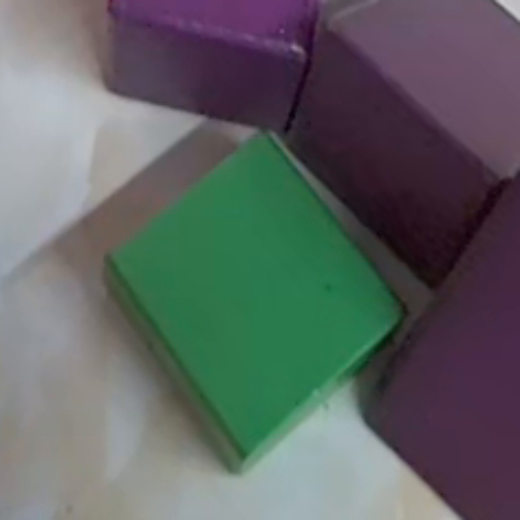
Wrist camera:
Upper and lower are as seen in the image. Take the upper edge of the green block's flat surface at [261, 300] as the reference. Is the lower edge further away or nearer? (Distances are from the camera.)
nearer
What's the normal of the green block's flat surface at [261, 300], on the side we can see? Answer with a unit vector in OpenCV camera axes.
[0.06, -0.25, -0.97]
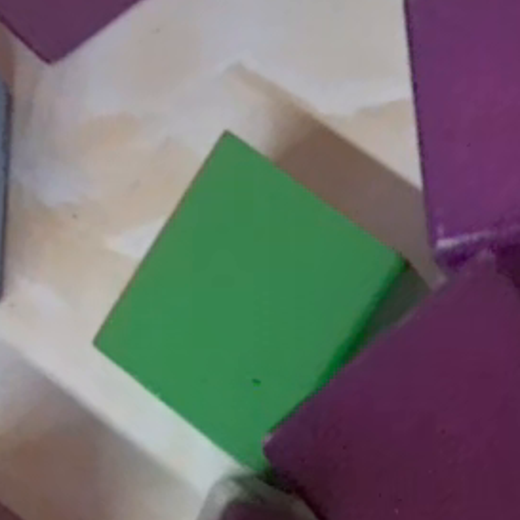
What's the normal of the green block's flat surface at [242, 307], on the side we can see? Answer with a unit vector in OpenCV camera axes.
[-0.31, -0.27, -0.91]
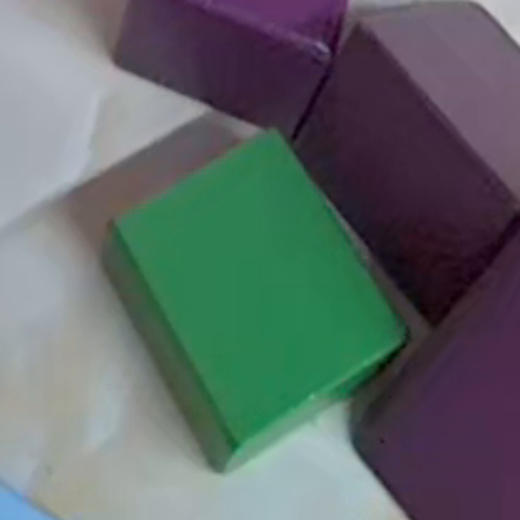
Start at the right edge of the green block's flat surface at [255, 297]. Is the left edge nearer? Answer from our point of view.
yes
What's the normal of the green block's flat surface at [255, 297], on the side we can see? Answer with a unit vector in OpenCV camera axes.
[0.16, -0.30, -0.94]
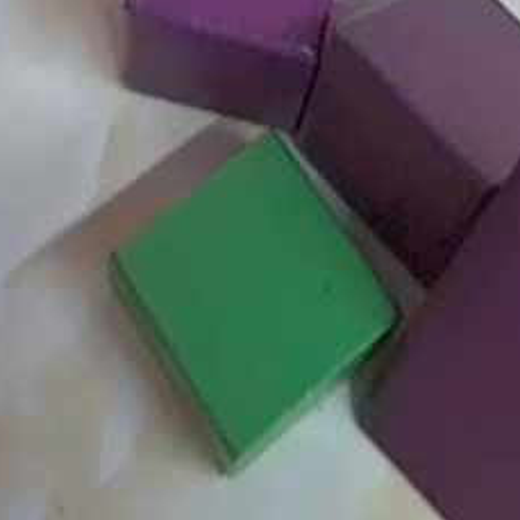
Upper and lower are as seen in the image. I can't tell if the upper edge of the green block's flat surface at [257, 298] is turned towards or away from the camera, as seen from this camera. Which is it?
away
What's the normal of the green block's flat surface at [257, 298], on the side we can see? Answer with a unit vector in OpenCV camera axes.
[0.05, -0.24, -0.97]
